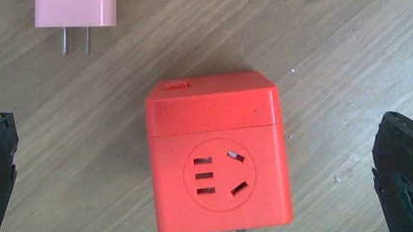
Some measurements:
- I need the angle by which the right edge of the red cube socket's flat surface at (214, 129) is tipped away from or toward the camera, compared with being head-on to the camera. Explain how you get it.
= Normal (right, down, forward): x=0.03, y=0.22, z=-0.98
Result: 3 deg away
